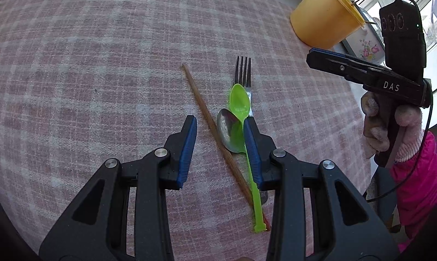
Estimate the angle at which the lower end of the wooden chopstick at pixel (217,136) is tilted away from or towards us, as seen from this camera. 2° away from us
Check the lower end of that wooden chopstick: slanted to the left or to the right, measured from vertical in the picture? to the right
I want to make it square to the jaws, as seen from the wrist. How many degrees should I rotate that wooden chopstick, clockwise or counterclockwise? turn it 31° clockwise
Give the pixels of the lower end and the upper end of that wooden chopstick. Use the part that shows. (254,205) and (183,63)
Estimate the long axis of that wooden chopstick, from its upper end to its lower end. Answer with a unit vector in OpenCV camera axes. x=0.44, y=0.90, z=0.00
